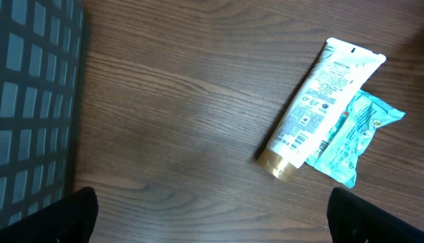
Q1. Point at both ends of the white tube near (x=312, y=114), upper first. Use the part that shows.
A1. (x=360, y=45) and (x=271, y=173)

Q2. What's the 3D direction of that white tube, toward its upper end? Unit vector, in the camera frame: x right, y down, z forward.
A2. (0.60, -0.79, 0.12)

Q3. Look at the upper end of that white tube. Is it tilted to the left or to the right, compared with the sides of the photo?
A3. right

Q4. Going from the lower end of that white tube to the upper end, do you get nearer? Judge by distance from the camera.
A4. no

